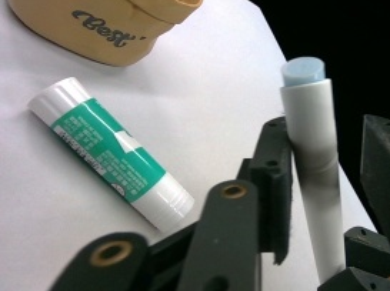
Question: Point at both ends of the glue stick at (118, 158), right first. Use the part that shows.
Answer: (181, 217) and (46, 89)

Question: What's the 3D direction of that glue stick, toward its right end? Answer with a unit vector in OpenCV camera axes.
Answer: [0.66, 0.74, 0.13]

